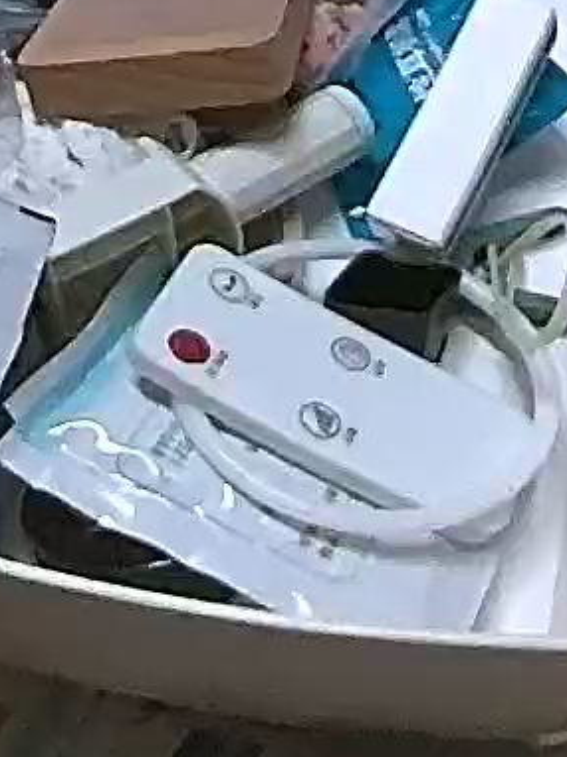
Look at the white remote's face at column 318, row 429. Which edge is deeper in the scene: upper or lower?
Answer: the upper edge
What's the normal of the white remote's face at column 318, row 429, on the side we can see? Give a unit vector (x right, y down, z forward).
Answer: (0.32, -0.54, -0.78)
